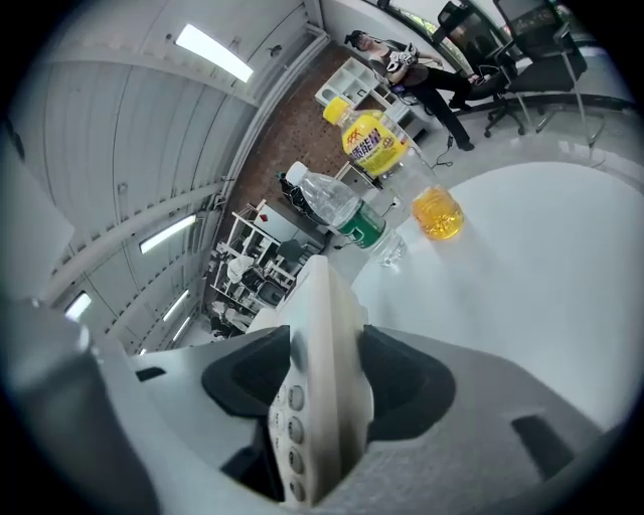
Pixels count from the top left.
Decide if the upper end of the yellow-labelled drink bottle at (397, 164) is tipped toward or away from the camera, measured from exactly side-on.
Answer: Toward.
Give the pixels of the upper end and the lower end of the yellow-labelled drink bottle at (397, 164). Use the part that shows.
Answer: (328, 104) and (452, 236)
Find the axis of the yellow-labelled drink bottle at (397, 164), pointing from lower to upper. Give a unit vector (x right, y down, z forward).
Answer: (-0.80, -0.51, -0.31)
